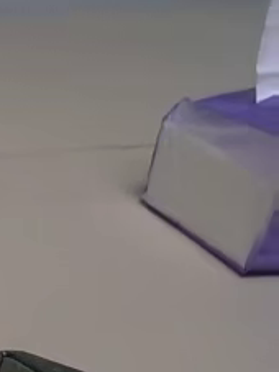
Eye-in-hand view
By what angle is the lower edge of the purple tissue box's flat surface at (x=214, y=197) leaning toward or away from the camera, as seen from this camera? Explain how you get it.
Normal (right, down, forward): x=-0.86, y=-0.05, z=-0.51
Result: 5° toward.
